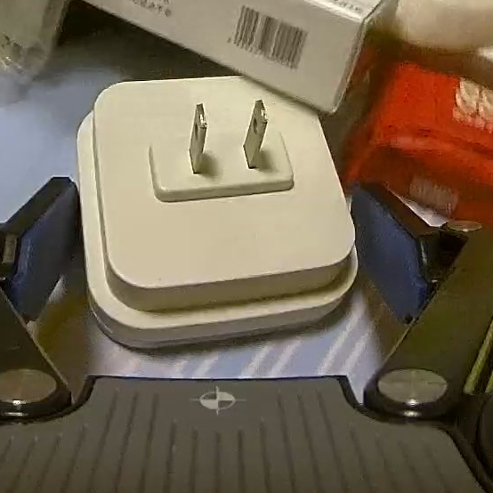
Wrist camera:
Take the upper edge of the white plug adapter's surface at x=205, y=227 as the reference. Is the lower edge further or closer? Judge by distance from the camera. closer
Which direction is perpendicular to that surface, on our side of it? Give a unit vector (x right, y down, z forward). [0.11, -0.41, -0.91]
